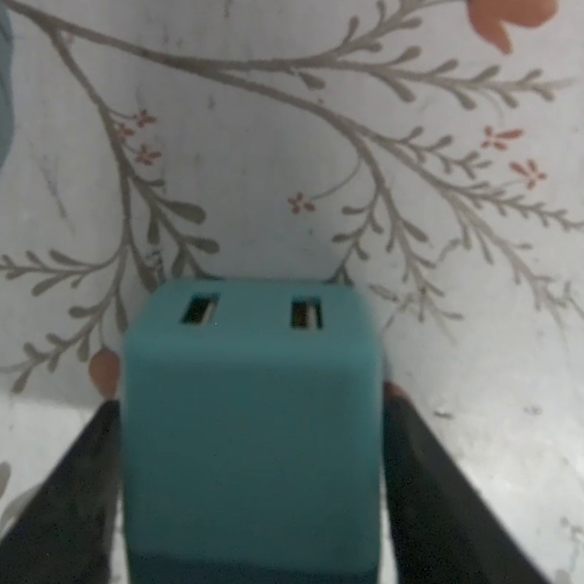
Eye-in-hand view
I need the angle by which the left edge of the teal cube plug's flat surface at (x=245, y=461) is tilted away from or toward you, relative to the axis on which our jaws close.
away by 5 deg
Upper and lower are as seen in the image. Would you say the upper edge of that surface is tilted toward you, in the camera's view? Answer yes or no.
yes
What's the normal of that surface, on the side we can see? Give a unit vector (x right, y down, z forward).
(0.00, 0.30, -0.95)
